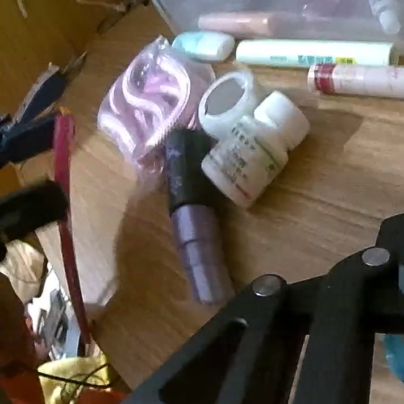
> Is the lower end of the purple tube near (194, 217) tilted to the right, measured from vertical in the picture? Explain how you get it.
Ends: lower (216, 304); upper (182, 128)
Result: Yep
